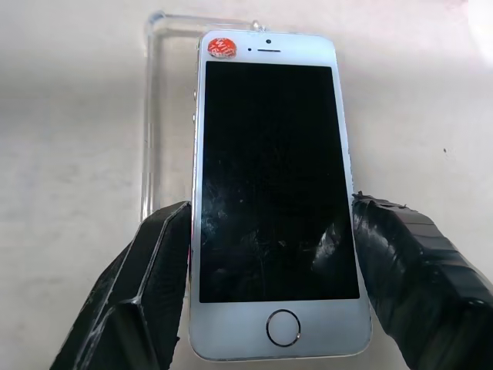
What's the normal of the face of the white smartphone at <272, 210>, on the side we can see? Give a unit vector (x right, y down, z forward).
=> x=0.10, y=-0.33, z=-0.94
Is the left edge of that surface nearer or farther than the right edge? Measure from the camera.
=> Nearer
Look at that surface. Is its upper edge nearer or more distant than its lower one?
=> More distant
